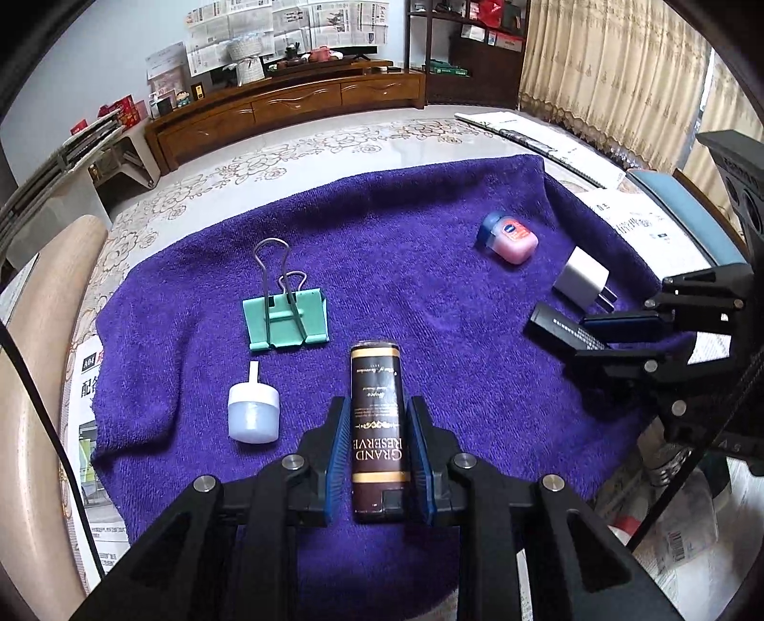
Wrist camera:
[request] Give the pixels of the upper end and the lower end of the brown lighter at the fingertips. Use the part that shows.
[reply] <378, 341> and <379, 523>
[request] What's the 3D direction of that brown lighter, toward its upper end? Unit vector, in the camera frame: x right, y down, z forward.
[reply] [-0.01, -0.82, 0.58]
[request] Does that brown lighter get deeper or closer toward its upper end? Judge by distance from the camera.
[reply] deeper
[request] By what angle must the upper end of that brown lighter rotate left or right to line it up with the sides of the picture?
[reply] 0 deg
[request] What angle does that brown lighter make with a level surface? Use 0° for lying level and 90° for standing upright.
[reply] 2 deg
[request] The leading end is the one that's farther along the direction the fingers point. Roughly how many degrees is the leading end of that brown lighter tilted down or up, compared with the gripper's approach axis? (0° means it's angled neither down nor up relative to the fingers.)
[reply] 44 deg up
